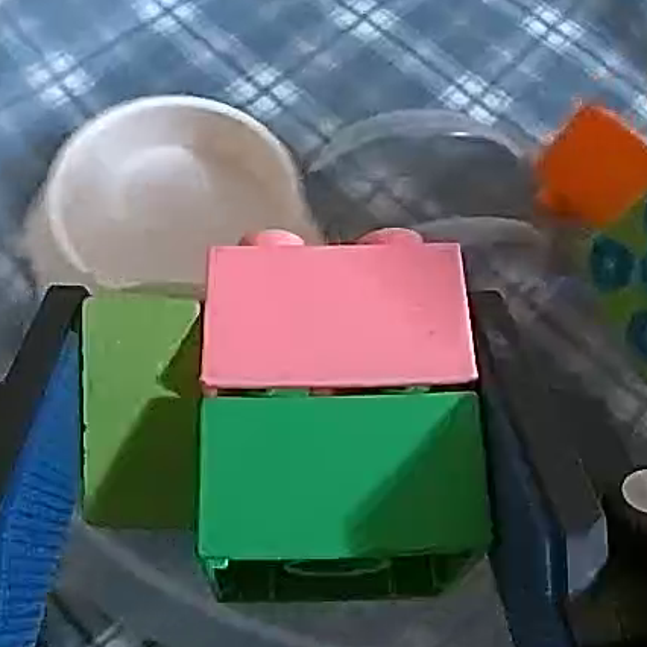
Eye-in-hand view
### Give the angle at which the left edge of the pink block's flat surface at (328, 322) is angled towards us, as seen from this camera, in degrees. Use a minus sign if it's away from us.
5

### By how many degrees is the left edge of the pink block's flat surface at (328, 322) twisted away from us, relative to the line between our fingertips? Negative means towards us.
-1

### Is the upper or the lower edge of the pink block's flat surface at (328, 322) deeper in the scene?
Upper.

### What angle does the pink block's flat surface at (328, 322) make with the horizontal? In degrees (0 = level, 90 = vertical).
0°.

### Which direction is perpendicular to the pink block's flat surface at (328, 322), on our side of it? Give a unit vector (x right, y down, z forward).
x=0.07, y=-0.45, z=-0.89

